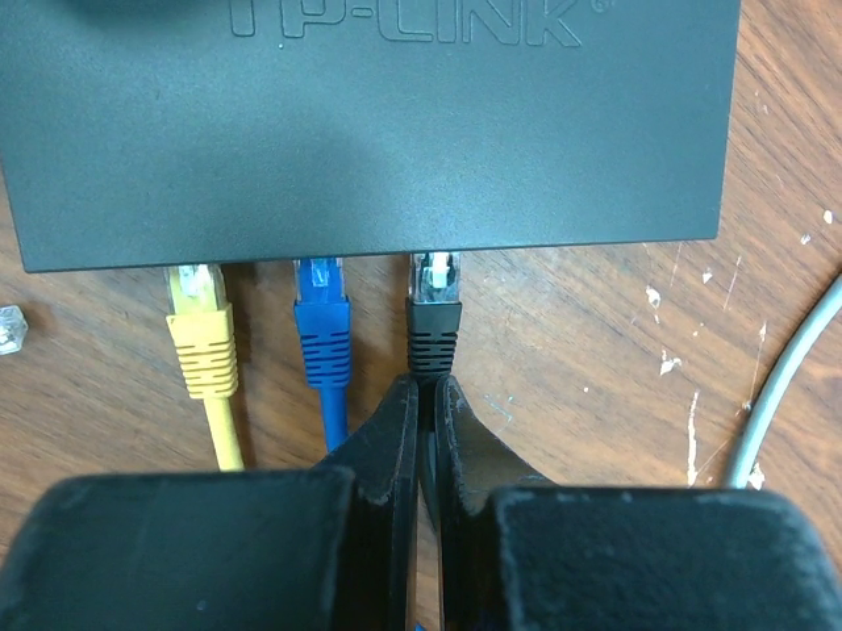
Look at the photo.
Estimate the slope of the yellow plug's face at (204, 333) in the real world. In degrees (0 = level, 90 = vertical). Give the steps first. Normal (right, down, forward): x=0.22, y=0.31, z=-0.92
Up: x=0.19, y=0.23, z=-0.95
Result: 5 degrees
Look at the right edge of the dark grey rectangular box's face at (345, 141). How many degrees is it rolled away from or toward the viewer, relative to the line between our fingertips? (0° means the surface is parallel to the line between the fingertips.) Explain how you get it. Normal (right, down, forward): x=0.18, y=0.20, z=-0.96
Line between the fingertips: x=1.00, y=0.00, z=-0.02
Result: 12 degrees away from the viewer
